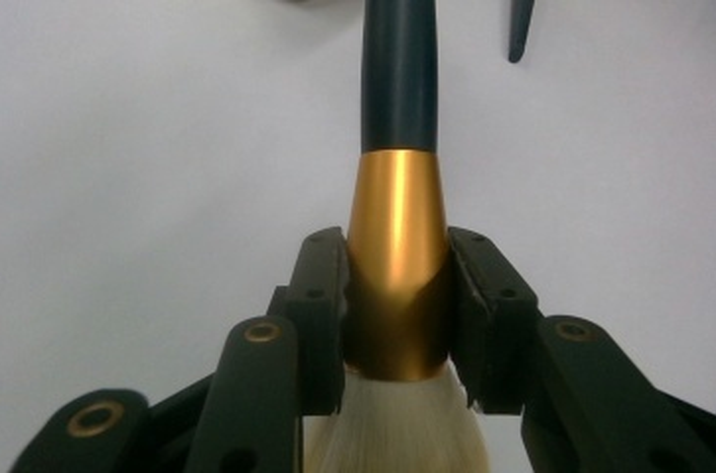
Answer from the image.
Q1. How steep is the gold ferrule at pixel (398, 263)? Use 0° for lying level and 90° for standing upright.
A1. 24 degrees

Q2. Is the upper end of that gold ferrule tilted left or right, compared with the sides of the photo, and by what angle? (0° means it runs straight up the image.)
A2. 1 degree right

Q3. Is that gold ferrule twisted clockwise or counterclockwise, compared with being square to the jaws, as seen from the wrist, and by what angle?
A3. 2 degrees clockwise

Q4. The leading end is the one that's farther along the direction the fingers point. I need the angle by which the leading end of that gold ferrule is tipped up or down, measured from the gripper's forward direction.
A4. 72 degrees up

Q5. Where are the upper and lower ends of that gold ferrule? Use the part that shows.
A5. (401, 150) and (395, 378)

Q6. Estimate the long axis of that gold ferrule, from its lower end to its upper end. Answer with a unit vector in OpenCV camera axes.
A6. [0.03, -1.00, 0.01]

